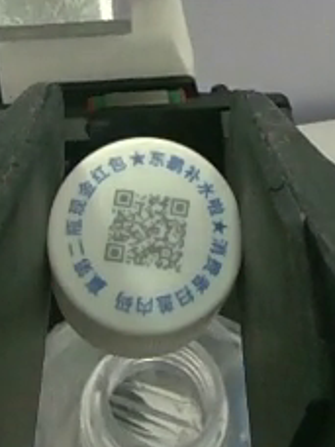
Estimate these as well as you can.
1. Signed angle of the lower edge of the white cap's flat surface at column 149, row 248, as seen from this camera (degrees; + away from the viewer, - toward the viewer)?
-14
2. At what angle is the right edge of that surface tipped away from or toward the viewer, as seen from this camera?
Toward the viewer by 1 degree.
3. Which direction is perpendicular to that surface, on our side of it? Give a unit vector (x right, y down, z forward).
x=0.01, y=-0.26, z=-0.97
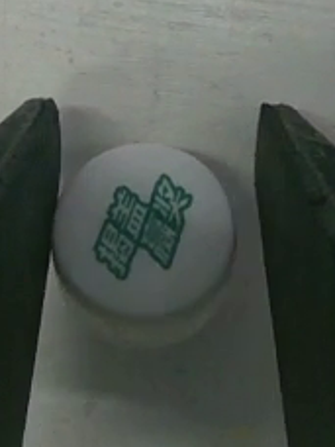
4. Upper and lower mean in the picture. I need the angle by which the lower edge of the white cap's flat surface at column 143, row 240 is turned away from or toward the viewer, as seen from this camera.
Toward the viewer by 2 degrees.
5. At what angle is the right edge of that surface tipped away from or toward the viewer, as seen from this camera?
Toward the viewer by 3 degrees.
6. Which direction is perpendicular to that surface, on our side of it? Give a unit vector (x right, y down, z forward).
x=-0.03, y=-0.06, z=-1.00
